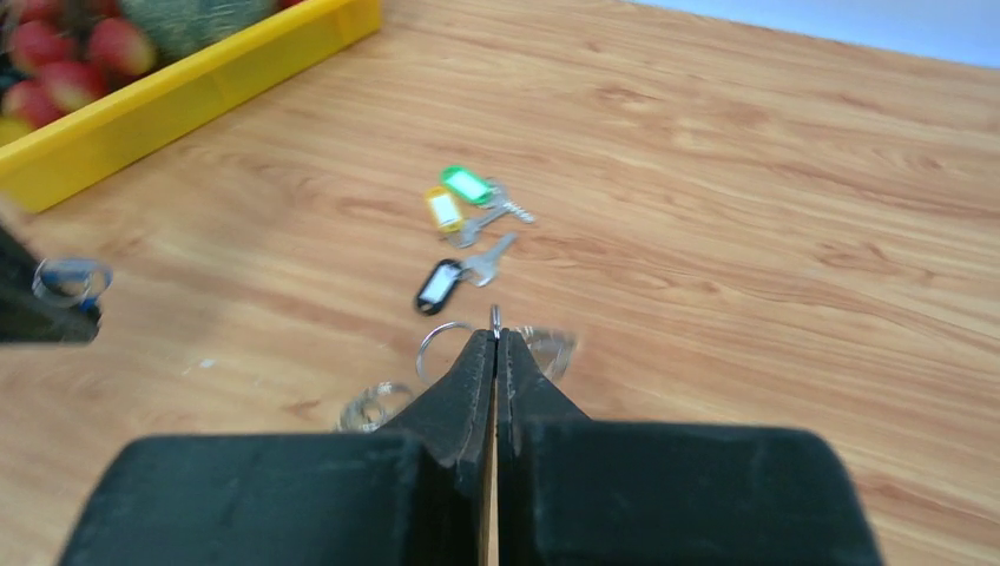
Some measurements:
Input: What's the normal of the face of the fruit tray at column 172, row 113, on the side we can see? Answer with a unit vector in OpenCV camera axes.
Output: x=0.69, y=0.70, z=-0.19
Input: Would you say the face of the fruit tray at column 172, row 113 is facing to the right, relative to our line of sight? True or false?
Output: true
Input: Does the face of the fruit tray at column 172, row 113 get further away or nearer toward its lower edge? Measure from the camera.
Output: further away
